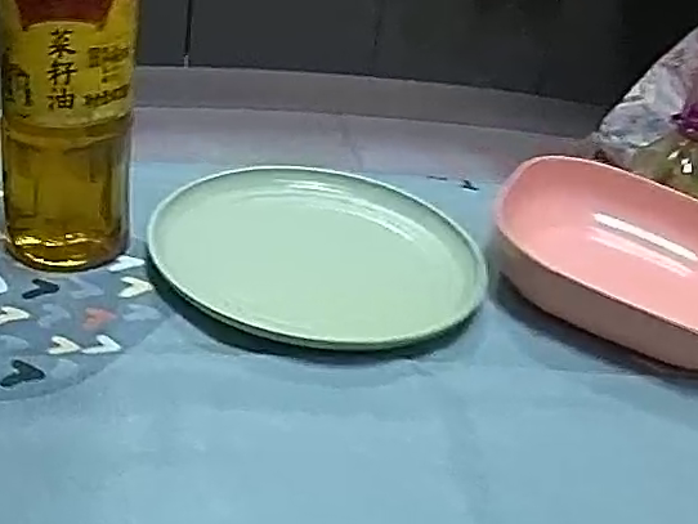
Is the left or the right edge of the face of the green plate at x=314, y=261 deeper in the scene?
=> Right
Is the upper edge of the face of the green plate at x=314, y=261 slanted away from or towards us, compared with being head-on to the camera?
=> Away
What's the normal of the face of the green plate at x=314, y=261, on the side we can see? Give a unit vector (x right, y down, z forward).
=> (0.16, -0.83, -0.54)
